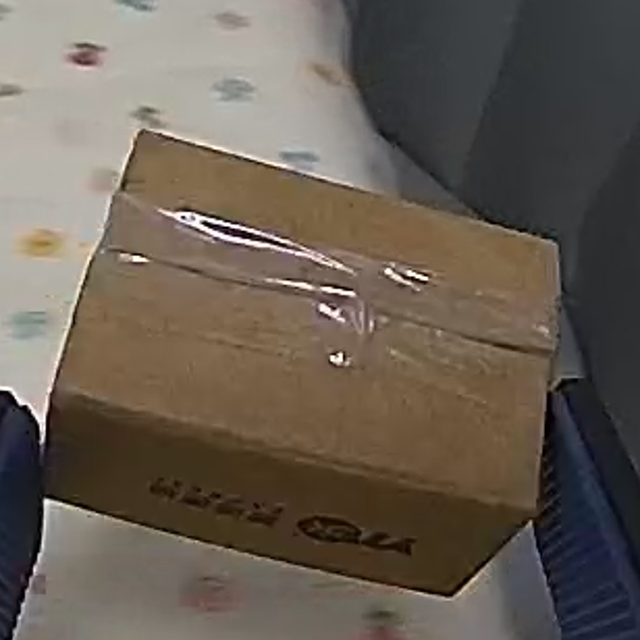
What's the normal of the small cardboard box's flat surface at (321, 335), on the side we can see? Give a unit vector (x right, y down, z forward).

(0.18, -0.50, -0.85)

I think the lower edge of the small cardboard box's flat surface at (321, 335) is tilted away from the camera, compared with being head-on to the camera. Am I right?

No.

